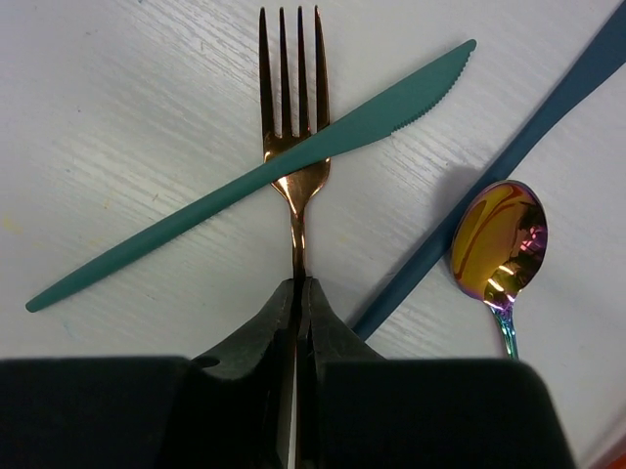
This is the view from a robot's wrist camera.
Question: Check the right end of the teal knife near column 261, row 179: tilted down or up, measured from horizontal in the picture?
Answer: Up.

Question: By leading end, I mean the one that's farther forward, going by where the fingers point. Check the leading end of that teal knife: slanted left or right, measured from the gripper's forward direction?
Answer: Right.

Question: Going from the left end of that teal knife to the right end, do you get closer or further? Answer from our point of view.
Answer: Closer.

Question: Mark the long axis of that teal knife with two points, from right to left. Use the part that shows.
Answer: column 483, row 61 and column 25, row 306

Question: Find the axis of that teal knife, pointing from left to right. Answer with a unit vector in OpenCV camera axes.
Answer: x=0.89, y=-0.45, z=-0.13

